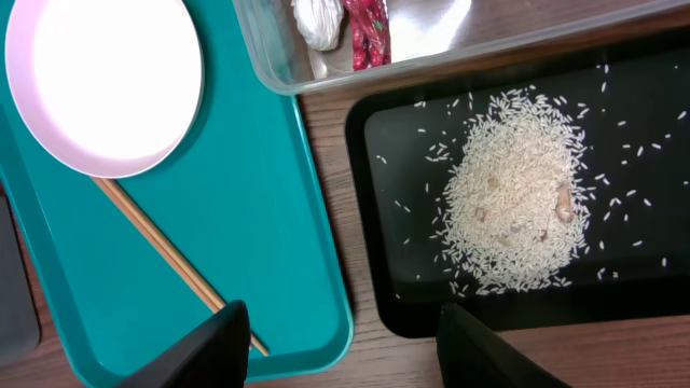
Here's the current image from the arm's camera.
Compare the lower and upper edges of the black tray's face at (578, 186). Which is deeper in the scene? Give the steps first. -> Normal (right, down, forward): [-0.15, 0.16, -0.98]
Result: the lower edge
